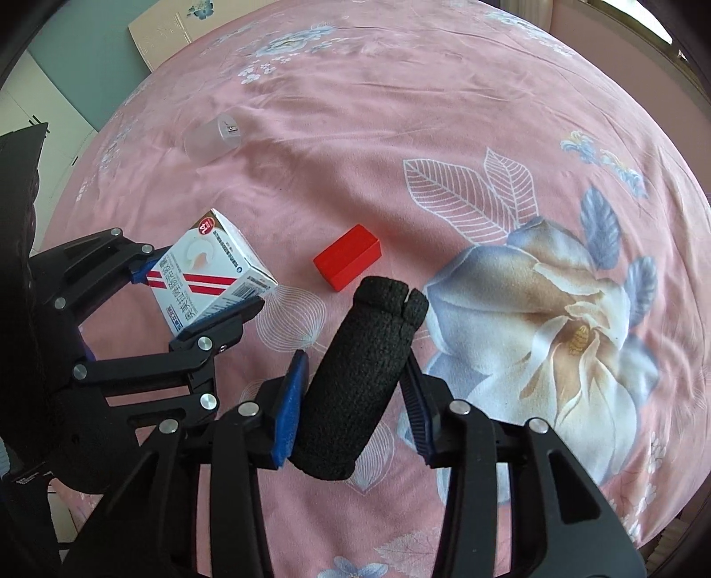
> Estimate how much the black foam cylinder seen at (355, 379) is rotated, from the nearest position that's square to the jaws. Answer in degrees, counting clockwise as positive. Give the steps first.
Ends: upper (399, 281); lower (308, 474)
Axis, lower to upper (right, down, forward): (0.42, -0.86, 0.30)
Fingers: (-0.01, -0.25, 0.97)
Result: 29
